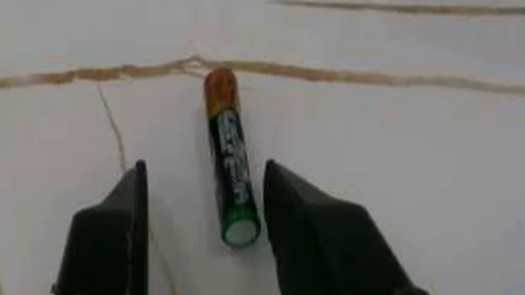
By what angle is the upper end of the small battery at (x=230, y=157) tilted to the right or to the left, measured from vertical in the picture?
8° to the left
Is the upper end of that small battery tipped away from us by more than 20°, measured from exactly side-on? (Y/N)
Y
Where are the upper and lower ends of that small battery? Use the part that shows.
(x=217, y=68) and (x=243, y=246)
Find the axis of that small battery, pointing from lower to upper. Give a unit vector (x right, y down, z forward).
[-0.19, -0.73, 0.66]
